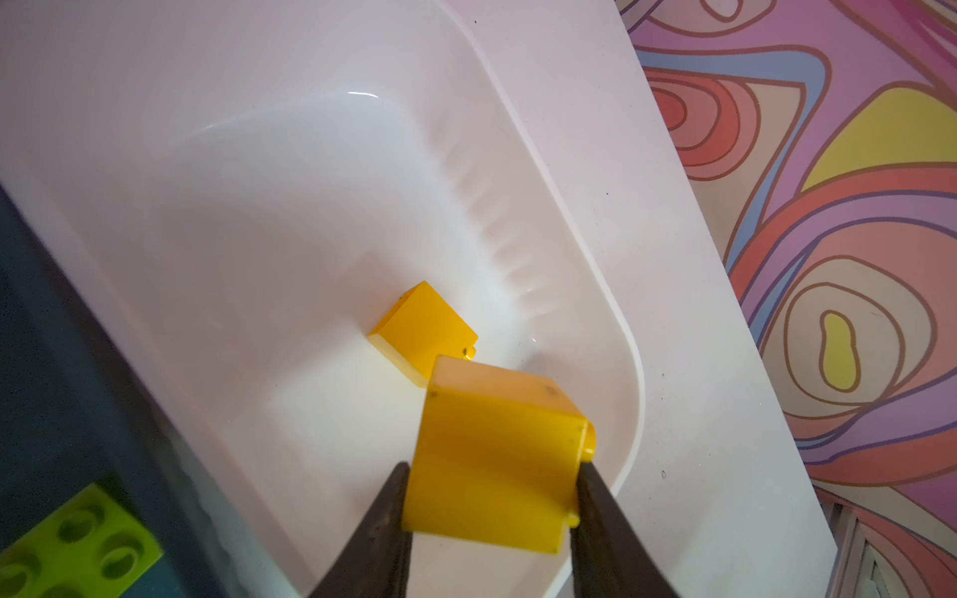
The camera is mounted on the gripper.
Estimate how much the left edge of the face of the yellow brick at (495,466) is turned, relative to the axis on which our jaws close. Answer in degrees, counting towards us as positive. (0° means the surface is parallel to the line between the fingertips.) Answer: 4
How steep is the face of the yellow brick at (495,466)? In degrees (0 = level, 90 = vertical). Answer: 29°
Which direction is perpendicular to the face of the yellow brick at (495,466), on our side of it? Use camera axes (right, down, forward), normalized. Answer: [0.07, 0.05, -1.00]
